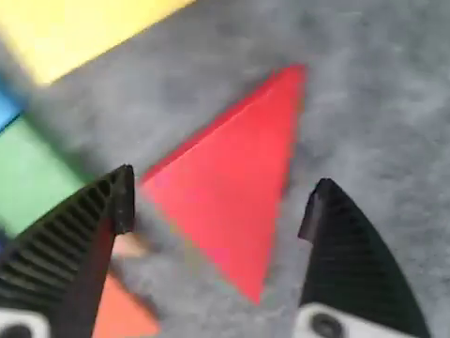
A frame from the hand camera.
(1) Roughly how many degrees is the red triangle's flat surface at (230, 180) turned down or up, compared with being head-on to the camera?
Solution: 31° down
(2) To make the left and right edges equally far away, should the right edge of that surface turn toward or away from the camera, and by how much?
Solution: turn it 8° toward the camera
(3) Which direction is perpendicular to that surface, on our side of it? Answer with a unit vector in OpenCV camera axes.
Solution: [0.11, 0.50, -0.86]
